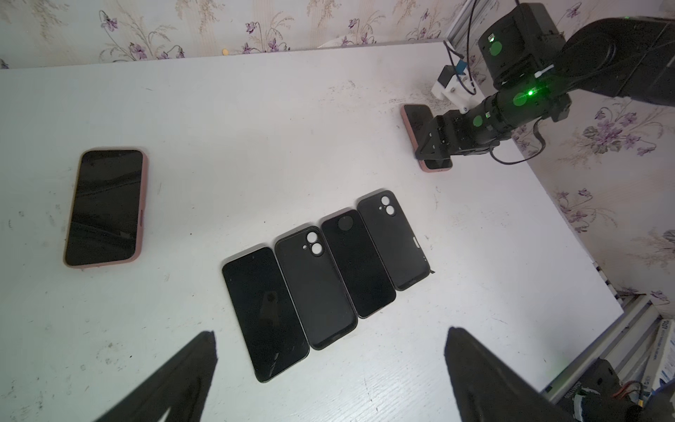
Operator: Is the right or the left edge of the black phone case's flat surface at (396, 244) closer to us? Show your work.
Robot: Normal (right, down, forward): x=0.28, y=-0.35, z=-0.89
Result: Left
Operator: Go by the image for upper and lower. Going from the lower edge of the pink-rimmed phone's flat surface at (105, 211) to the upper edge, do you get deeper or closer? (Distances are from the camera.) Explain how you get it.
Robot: Normal (right, down, forward): x=0.26, y=-0.33, z=-0.90
Result: Deeper
